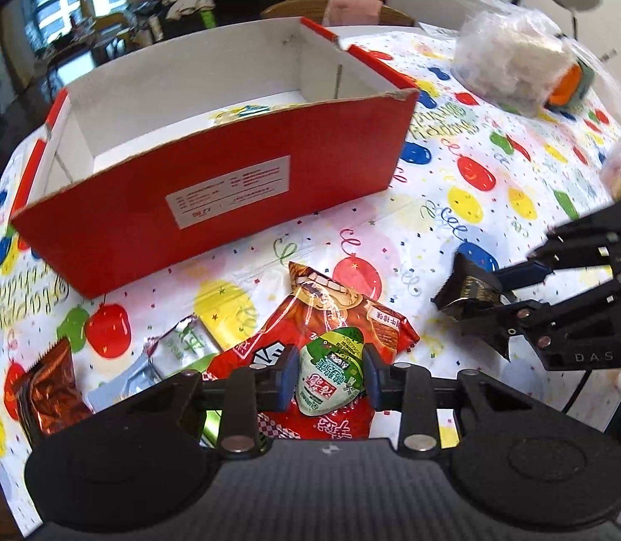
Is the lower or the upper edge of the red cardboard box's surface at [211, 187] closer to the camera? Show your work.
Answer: Normal (right, down, forward): x=0.42, y=0.82, z=-0.38
Result: Upper
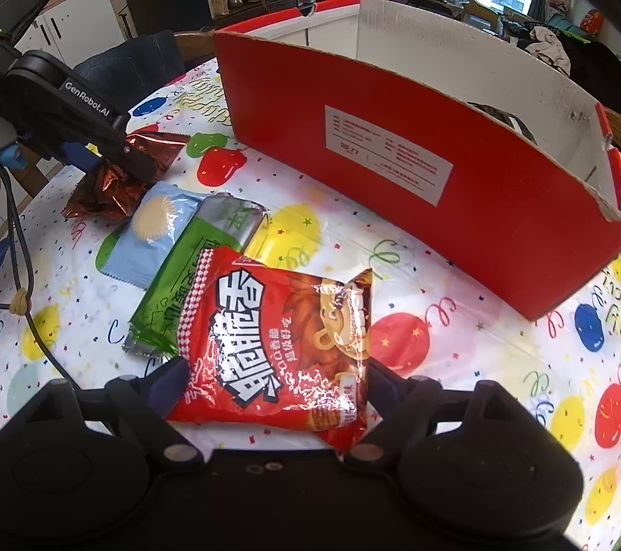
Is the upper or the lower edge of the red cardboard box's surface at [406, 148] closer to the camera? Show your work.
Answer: Normal (right, down, forward): x=-0.63, y=0.71, z=-0.33
Result: Upper
